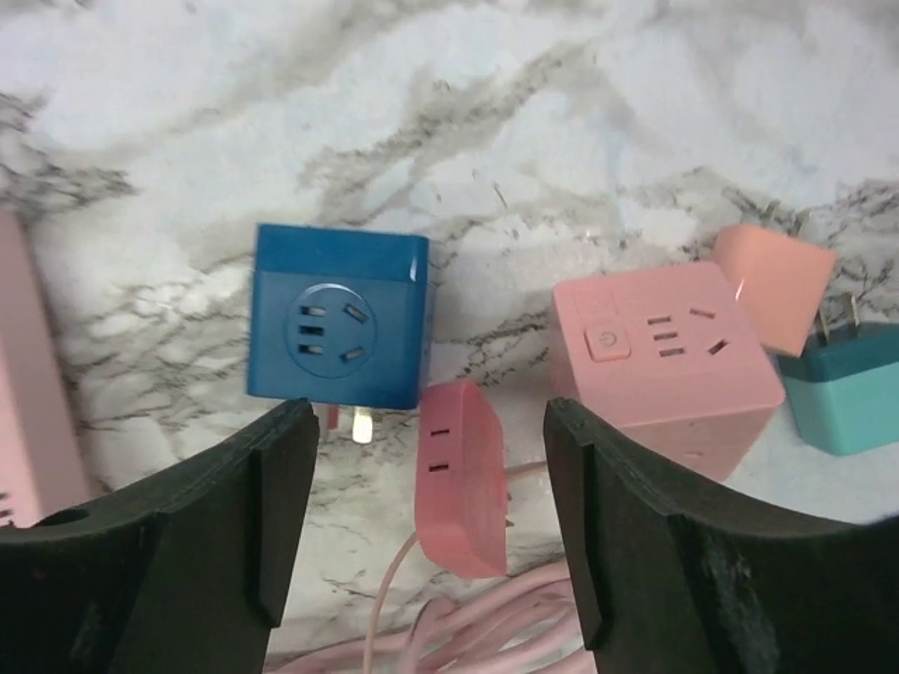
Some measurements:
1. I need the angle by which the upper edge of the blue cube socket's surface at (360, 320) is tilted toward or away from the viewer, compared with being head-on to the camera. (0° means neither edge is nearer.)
2 degrees toward.
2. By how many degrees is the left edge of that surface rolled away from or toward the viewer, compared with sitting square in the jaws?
2 degrees away.
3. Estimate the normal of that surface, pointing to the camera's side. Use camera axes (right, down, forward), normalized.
[-0.04, 0.06, -1.00]
